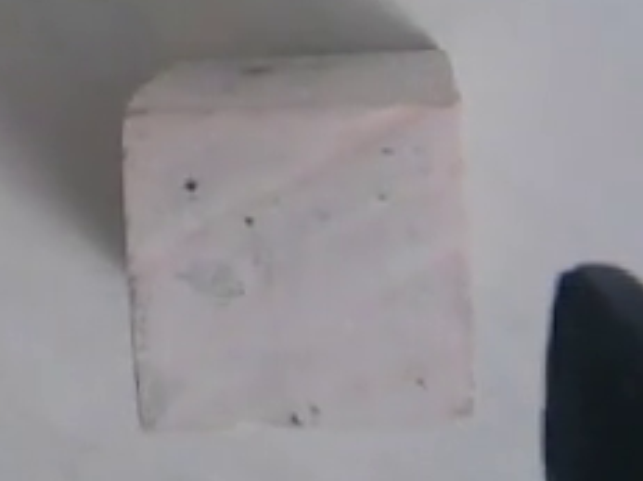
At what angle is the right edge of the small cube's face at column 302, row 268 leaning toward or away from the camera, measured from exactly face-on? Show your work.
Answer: Normal (right, down, forward): (-0.04, 0.25, -0.97)
Result: Toward by 3 deg.
